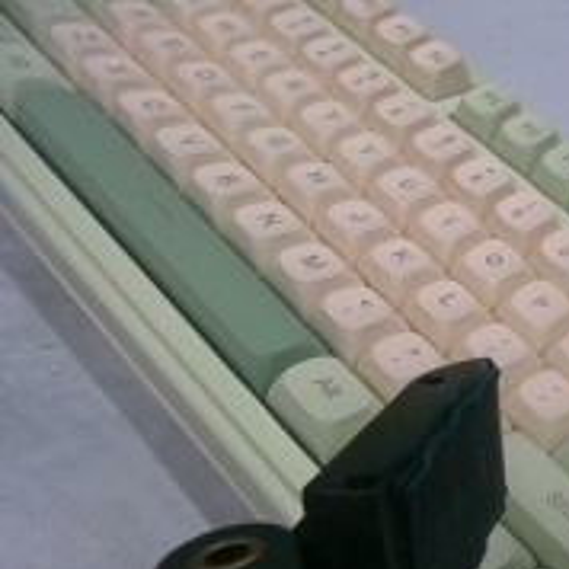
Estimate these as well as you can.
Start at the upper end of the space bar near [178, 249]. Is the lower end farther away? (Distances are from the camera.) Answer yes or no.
No

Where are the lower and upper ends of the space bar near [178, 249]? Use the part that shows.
[295, 374] and [25, 91]

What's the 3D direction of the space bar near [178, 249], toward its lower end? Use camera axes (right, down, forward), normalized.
[0.49, 0.56, -0.67]

